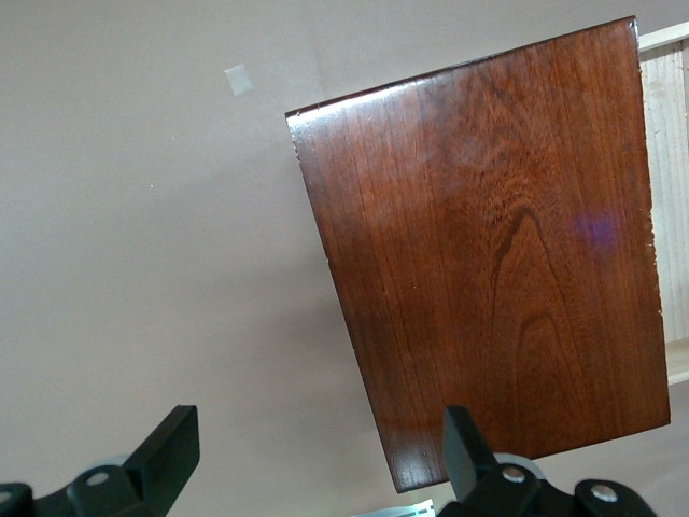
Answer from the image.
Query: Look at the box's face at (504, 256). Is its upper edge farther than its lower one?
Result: No
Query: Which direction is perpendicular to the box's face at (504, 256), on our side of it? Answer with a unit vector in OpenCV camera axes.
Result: x=0.03, y=0.23, z=-0.97
